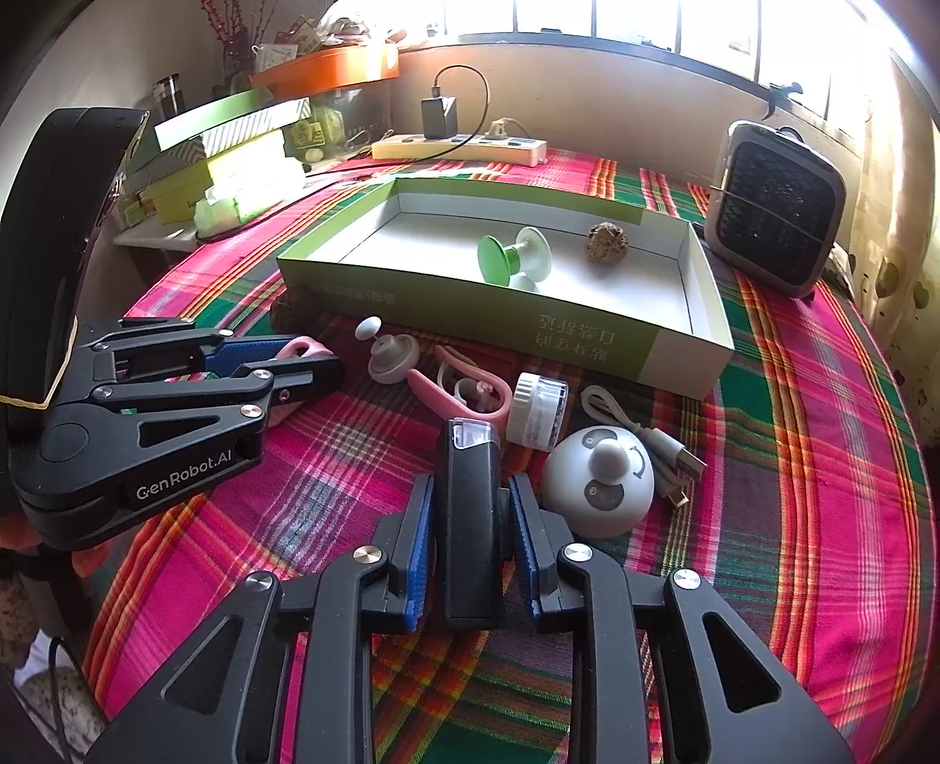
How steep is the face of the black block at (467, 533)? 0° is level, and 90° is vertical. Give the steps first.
Normal (right, down, forward): x=0.06, y=-0.59, z=-0.80
Up: x=-0.03, y=-0.65, z=-0.76
Result: 7°
